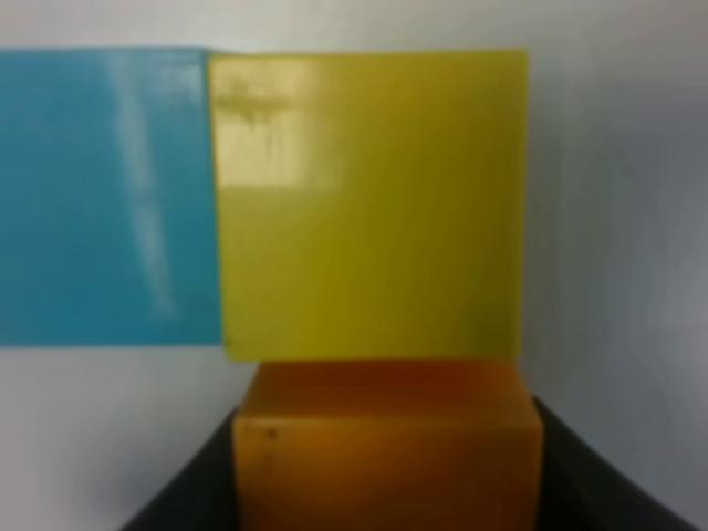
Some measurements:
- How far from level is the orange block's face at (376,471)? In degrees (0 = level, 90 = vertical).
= 3°
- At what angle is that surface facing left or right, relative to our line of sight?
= 0°
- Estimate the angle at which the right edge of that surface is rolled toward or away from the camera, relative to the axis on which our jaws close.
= toward by 2°
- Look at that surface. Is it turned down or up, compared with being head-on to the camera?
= down
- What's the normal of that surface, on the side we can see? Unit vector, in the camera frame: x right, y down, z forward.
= [-0.03, 0.20, -0.98]
